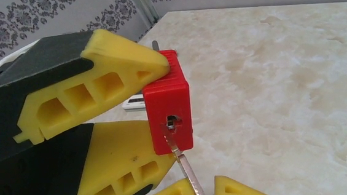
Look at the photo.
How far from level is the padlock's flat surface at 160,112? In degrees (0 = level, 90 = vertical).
82°.
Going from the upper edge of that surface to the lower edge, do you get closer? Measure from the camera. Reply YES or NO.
NO
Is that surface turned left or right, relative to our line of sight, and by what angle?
9° right.
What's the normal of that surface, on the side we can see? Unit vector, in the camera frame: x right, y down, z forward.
(0.17, 0.49, -0.86)
